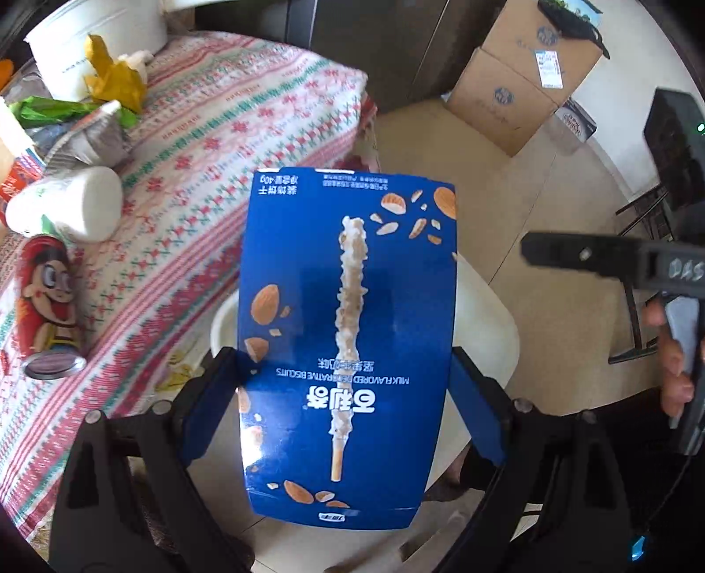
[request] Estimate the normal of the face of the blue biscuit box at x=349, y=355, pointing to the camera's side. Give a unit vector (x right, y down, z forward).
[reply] x=0.01, y=-0.09, z=-1.00
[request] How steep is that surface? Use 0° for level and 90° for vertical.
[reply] 16 deg
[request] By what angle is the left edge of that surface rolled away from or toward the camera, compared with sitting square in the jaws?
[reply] away by 3 deg
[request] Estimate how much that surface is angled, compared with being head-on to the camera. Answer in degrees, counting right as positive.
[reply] 0
